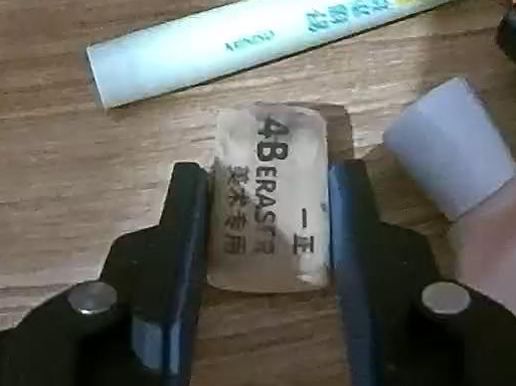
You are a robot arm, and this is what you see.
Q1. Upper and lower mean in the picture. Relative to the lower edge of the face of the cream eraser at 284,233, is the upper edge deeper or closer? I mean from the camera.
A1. Deeper.

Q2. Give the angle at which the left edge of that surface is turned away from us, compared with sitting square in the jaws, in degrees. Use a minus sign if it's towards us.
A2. 0

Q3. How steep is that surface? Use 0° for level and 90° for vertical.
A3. 2°.

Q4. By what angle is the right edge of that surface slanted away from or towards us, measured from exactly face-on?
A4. Away from us by 3°.

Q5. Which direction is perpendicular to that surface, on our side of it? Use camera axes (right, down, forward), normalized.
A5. (0.01, -0.37, -0.93)

